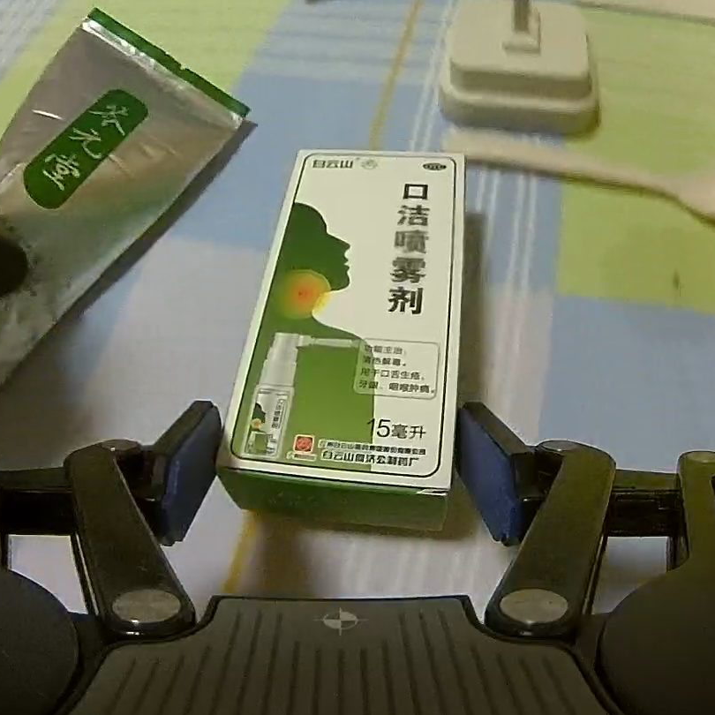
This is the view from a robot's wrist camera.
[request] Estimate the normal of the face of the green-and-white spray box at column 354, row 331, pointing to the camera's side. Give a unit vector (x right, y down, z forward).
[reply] x=-0.09, y=-0.48, z=-0.87
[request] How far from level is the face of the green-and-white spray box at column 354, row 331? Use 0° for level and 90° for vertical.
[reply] 4 deg
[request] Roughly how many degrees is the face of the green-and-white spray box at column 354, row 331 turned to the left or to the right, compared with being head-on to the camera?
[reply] 6 deg to the left
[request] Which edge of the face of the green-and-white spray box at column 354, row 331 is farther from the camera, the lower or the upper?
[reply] the upper edge
